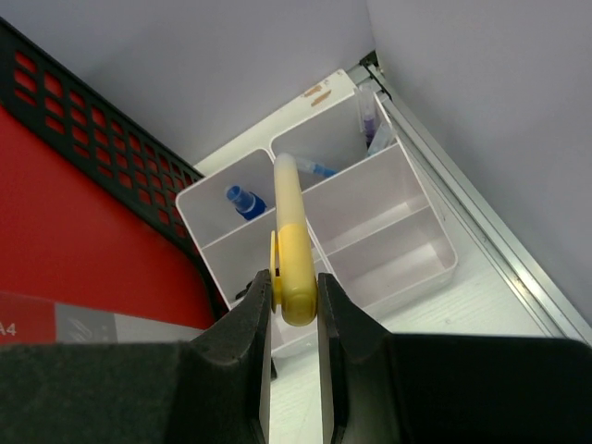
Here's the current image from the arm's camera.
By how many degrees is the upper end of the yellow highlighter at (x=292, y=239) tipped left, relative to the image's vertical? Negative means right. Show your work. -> Ends: upper (x=285, y=154); lower (x=298, y=326)
Result: 4
